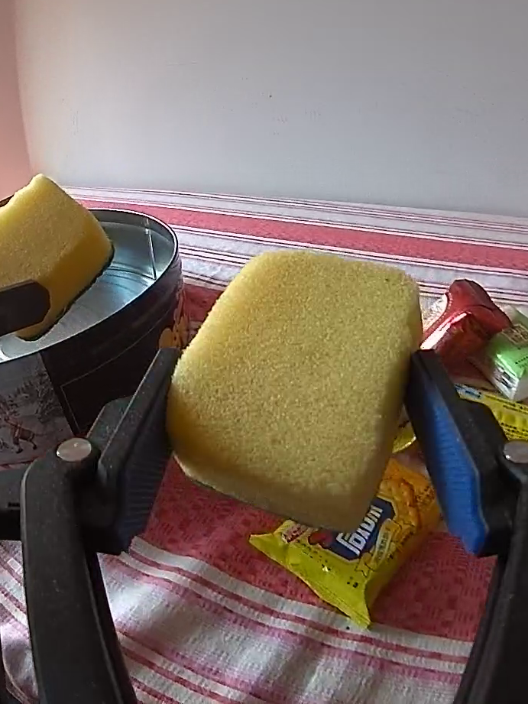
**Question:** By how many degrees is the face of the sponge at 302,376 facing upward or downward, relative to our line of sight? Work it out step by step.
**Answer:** Normal (right, down, forward): (-0.05, -0.54, -0.84)
Result: upward by 30 degrees

